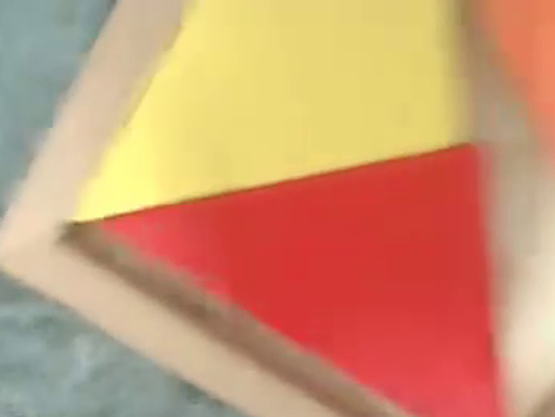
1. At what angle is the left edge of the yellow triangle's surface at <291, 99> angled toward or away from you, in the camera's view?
Away by 2°.
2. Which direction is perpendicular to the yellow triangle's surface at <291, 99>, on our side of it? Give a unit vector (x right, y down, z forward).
x=-0.06, y=0.25, z=-0.97
